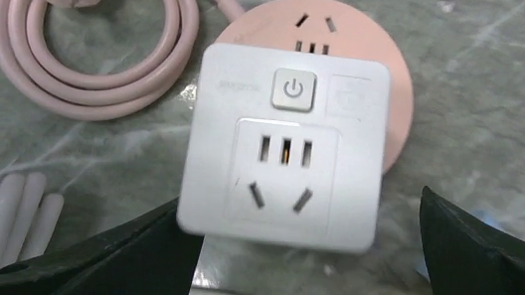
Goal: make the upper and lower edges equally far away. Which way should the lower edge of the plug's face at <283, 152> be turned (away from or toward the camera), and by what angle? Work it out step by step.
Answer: Normal (right, down, forward): x=-0.11, y=-0.12, z=-0.99
Result: turn it 6° away from the camera
